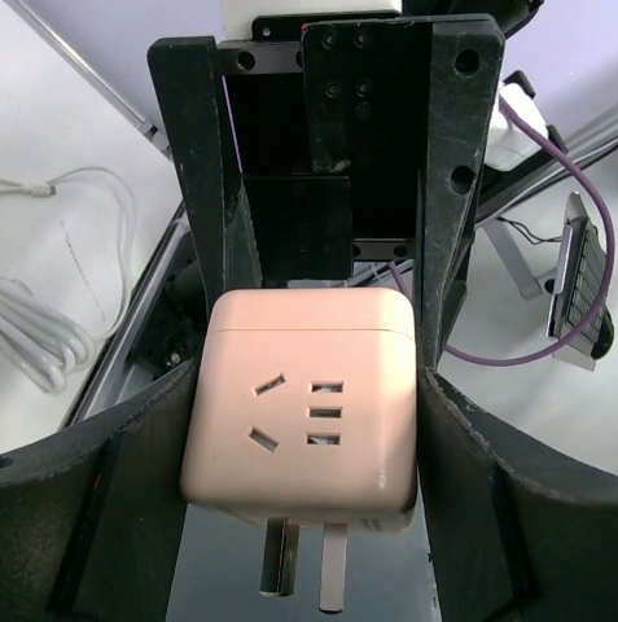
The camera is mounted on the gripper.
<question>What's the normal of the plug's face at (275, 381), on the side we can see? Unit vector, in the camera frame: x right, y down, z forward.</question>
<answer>(-0.15, -0.52, -0.84)</answer>
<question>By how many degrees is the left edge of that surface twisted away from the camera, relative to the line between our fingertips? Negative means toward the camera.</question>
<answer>7</answer>
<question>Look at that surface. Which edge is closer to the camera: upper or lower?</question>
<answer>The lower edge.</answer>
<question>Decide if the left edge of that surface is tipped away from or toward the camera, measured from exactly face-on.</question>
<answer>Away from the camera.</answer>
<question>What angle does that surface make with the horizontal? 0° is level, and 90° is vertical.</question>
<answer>60 degrees.</answer>
